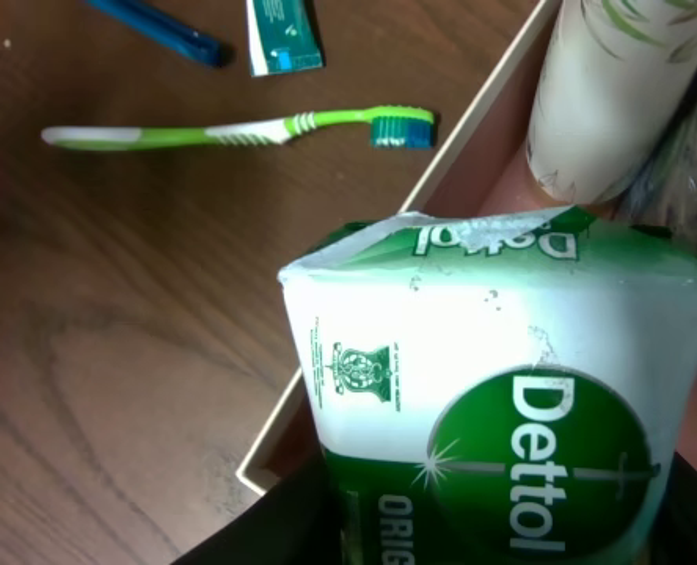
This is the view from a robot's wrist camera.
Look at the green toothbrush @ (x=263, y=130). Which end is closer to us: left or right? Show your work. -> Ends: left (x=45, y=146); right (x=433, y=117)
Axis, right to left (right, down, forward): [-0.96, 0.07, 0.27]
Result: Right.
